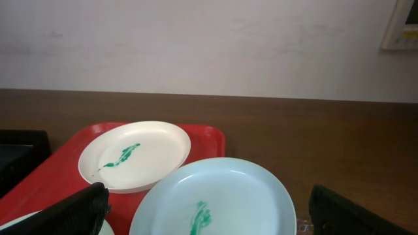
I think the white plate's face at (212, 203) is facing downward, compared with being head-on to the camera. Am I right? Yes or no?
no

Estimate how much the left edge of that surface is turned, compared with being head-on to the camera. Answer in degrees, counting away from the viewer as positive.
4

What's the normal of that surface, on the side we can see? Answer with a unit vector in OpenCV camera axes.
(-0.07, -0.83, -0.55)

